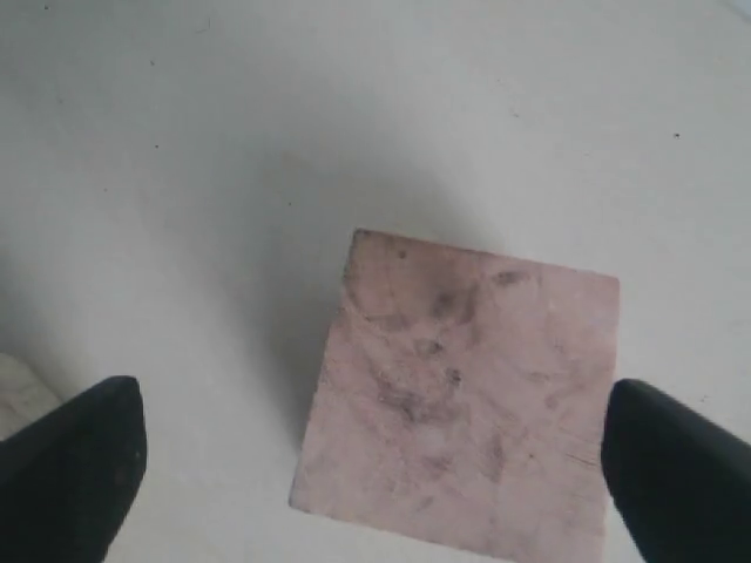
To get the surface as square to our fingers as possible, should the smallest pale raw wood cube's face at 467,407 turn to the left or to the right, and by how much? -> Turn it 4 degrees right.
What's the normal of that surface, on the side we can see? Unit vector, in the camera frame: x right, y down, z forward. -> [-0.02, -0.26, -0.96]
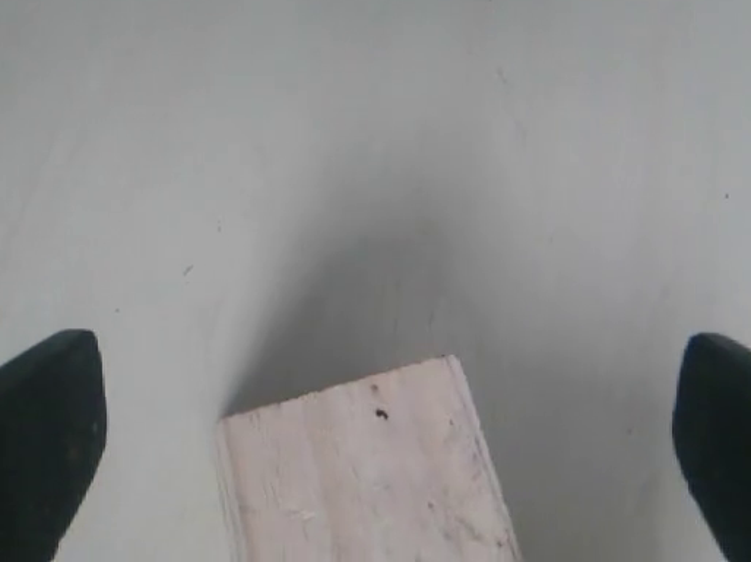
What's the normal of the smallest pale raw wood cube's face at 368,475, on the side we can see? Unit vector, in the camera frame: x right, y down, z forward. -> [0.22, -0.31, -0.92]
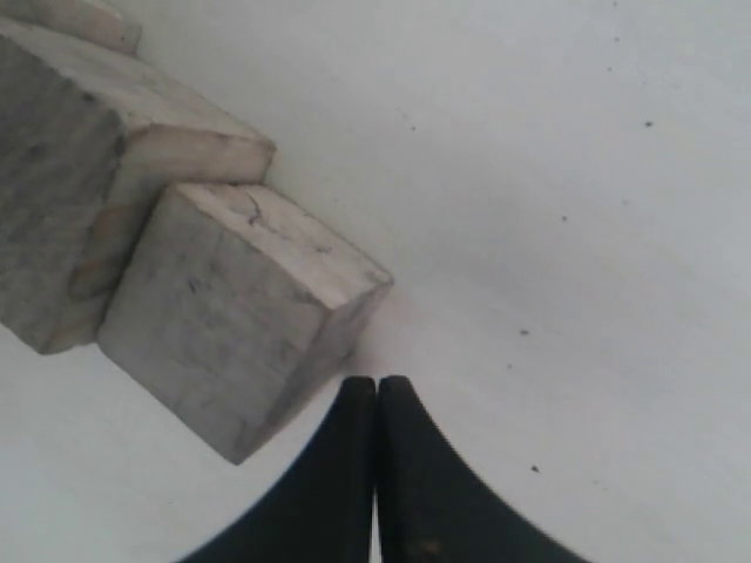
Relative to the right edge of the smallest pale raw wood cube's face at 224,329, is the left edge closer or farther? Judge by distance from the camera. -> Farther.
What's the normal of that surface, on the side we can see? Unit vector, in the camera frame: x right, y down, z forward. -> [-0.31, 0.15, -0.94]
